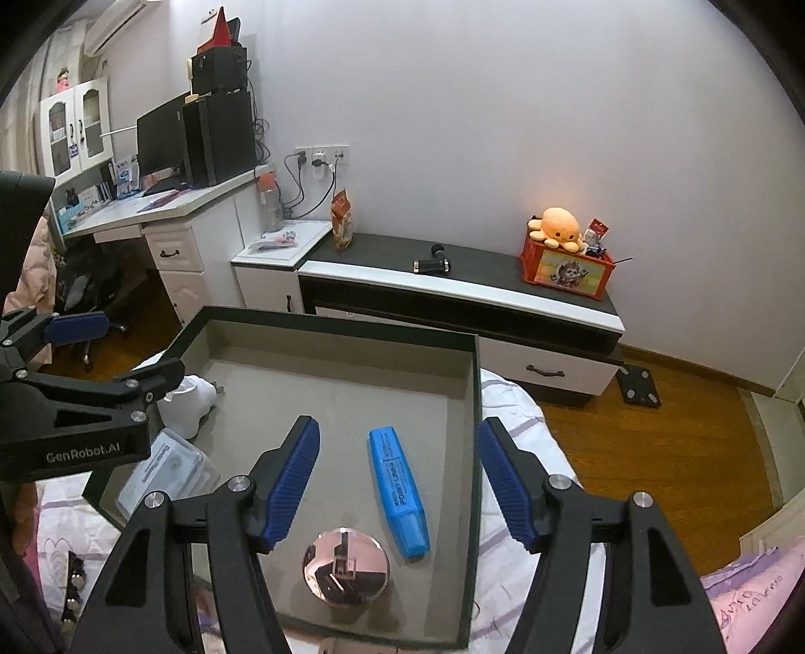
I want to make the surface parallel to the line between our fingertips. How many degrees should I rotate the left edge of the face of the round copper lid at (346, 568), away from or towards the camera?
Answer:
Turn it away from the camera by 1 degree.
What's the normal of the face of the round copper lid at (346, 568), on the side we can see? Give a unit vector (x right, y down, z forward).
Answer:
(0.03, -0.74, -0.67)
